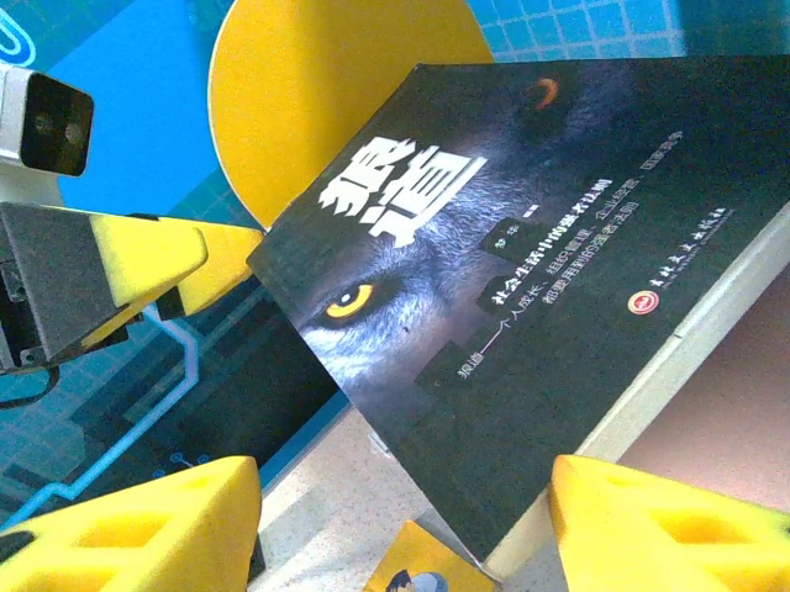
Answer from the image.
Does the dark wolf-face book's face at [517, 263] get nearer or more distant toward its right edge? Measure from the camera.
Nearer.
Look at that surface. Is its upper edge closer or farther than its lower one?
Farther.
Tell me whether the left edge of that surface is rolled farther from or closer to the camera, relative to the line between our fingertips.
Farther.
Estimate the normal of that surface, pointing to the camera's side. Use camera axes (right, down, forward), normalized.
[-0.57, -0.58, -0.58]
